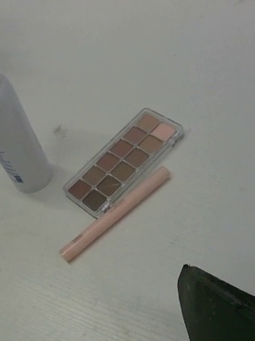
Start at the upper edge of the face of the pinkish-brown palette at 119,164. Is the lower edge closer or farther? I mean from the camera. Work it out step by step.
Normal (right, down, forward): x=-0.10, y=-0.59, z=-0.80
Result: Closer
